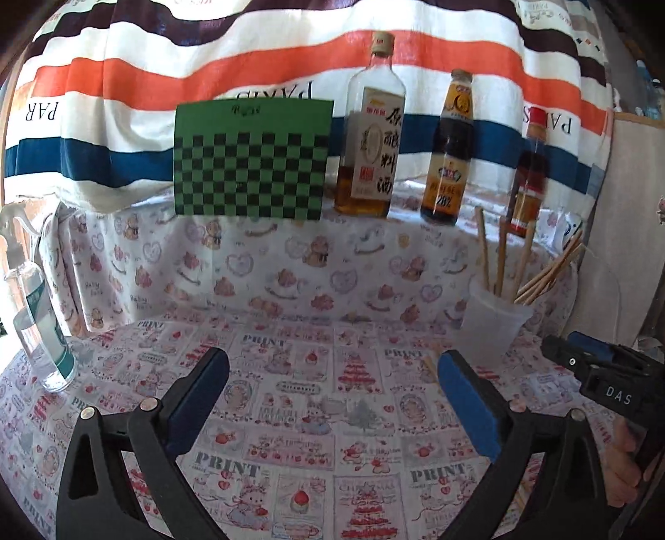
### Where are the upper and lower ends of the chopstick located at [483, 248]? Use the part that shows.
[478, 206] and [486, 290]

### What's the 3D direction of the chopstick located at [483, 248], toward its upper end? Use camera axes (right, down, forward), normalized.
x=-0.46, y=-0.68, z=-0.57

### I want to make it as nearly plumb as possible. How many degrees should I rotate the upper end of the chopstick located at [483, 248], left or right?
Turn it 20 deg right.

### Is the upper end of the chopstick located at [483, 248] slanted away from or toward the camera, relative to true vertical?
Toward the camera.

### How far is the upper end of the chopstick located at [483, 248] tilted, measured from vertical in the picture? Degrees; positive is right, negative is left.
-6

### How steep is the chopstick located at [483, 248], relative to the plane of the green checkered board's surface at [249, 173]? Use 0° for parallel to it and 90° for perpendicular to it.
9 deg.

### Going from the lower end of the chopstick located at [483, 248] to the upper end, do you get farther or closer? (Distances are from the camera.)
Closer.

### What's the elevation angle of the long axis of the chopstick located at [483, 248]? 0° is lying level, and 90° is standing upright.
53 deg.

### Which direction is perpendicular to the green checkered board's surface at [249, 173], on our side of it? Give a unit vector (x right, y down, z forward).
x=0.06, y=0.48, z=-0.88

